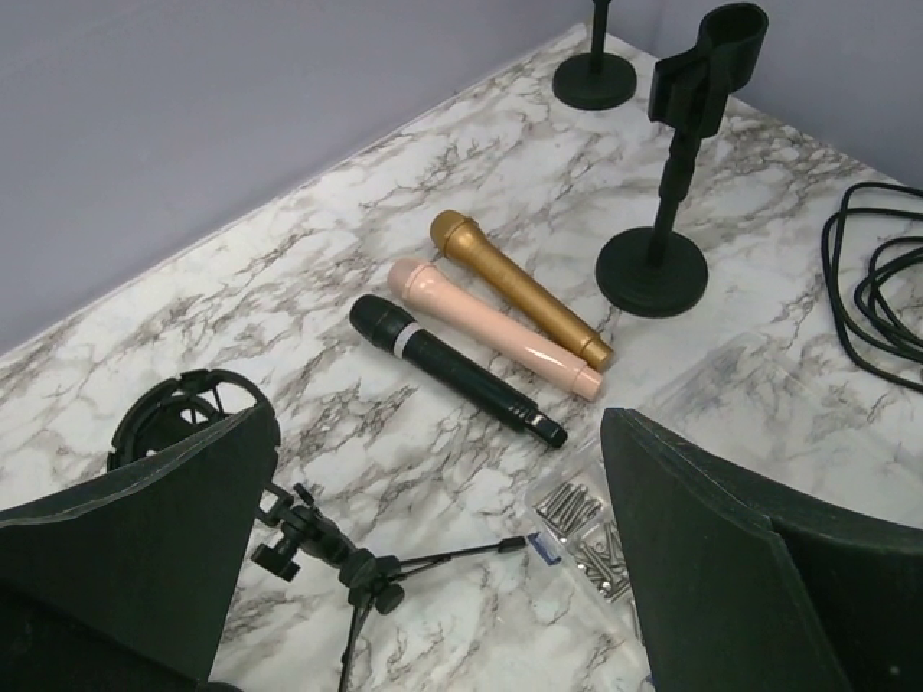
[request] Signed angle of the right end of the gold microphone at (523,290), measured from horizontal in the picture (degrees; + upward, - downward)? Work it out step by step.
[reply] Ends: right (610,363); left (435,218)
Result: -40
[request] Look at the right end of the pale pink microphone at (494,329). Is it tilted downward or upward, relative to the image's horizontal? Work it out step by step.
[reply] Ends: right (599,389); left (391,270)
Result: Downward
